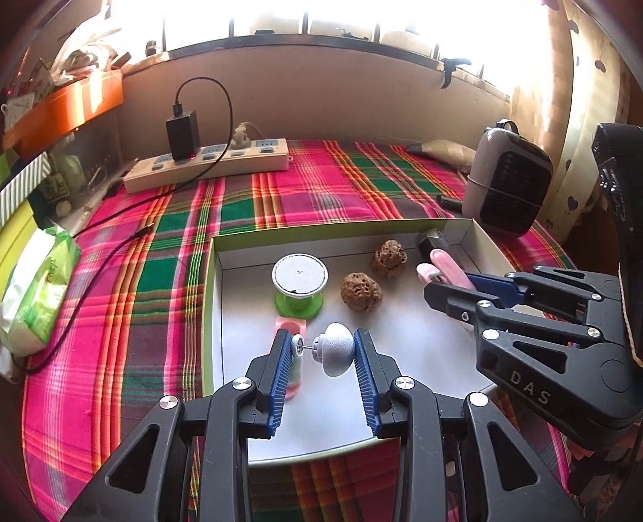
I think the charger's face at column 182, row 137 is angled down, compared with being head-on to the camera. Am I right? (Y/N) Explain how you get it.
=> Normal (right, down, forward): (0.25, 0.69, -0.68)
Result: Y
